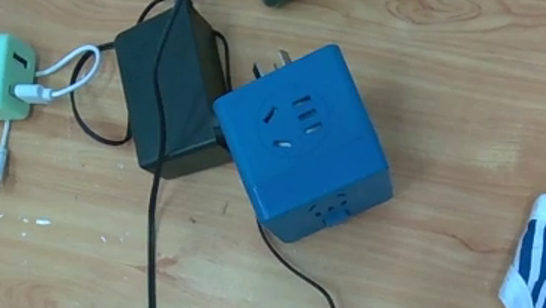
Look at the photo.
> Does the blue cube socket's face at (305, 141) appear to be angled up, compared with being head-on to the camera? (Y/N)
Y
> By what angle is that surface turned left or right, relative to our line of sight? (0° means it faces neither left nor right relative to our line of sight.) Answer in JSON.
{"direction": "left", "degrees": 9}
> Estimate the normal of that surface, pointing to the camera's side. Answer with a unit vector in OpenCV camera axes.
[-0.20, -0.26, -0.94]
